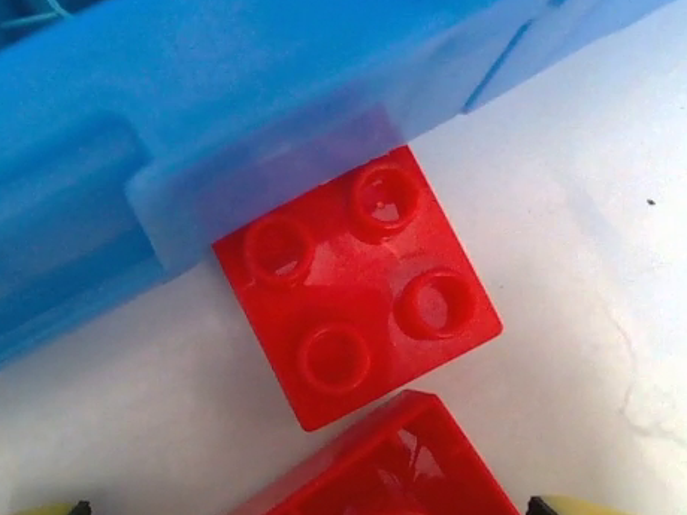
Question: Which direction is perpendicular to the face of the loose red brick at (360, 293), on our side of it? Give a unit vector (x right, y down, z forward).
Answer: (0.04, -0.17, -0.98)

